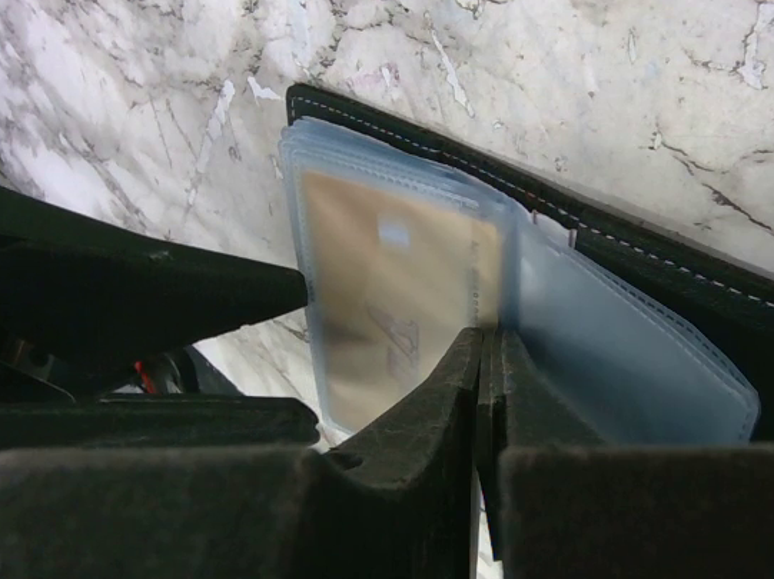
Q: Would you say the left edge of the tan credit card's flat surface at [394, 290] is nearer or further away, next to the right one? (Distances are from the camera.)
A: Further away.
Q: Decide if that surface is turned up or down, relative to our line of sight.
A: Down.
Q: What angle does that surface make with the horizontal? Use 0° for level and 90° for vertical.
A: 13 deg.
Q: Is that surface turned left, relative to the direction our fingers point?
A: Yes.
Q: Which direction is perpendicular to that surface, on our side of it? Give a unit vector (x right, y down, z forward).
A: x=-0.61, y=0.45, z=-0.65
